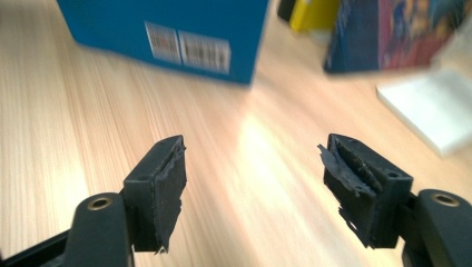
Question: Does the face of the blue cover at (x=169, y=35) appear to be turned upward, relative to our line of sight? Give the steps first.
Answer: Normal (right, down, forward): x=-0.23, y=0.76, z=-0.61
Result: no

